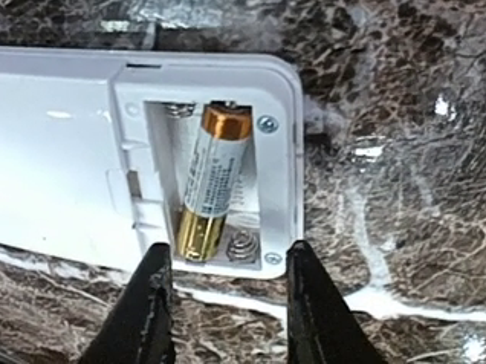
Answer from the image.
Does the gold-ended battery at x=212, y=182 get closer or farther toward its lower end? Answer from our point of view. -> Farther
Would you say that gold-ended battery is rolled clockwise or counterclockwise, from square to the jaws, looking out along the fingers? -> Clockwise
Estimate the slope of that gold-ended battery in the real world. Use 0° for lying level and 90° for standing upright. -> 0°
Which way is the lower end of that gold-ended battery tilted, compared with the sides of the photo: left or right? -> Left
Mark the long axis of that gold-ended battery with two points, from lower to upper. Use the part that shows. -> x=192, y=261 and x=231, y=103
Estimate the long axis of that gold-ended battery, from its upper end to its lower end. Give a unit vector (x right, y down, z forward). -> (-0.21, 0.74, 0.64)
